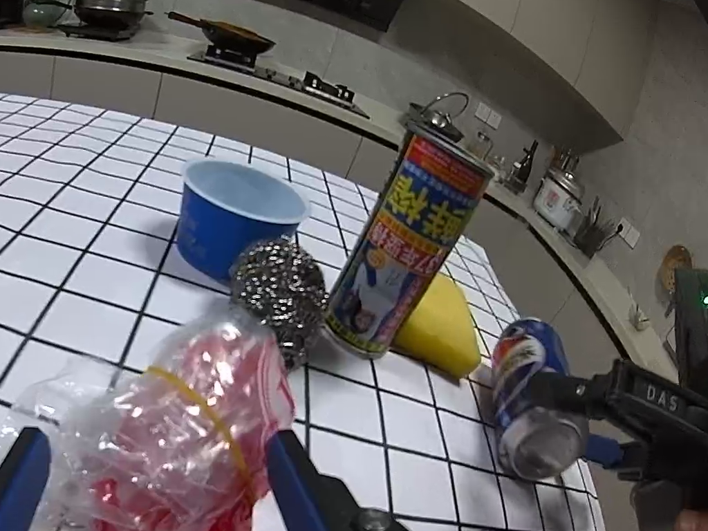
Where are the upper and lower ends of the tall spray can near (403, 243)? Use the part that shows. (456, 140) and (341, 343)
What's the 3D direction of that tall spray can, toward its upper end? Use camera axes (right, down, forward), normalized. (0.47, -0.80, -0.38)
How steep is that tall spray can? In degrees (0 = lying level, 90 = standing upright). 87 degrees.
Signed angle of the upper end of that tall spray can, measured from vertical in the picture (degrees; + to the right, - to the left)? 30
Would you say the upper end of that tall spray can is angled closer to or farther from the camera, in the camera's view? Closer.
